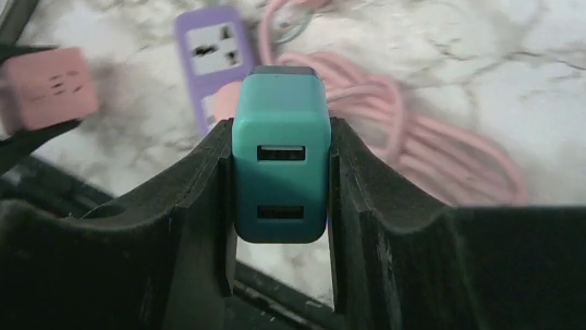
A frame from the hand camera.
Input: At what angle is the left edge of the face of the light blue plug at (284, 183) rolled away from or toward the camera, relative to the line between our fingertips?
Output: Toward by 1 degree.
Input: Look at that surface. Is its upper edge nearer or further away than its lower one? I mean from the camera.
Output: Nearer.
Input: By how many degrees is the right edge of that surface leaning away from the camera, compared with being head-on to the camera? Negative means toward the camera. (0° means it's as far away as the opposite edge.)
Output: -1
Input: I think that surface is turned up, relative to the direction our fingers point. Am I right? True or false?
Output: True.
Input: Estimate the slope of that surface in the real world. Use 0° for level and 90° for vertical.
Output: 34 degrees.
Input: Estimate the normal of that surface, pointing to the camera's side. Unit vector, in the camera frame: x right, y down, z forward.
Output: x=0.00, y=0.45, z=-0.89
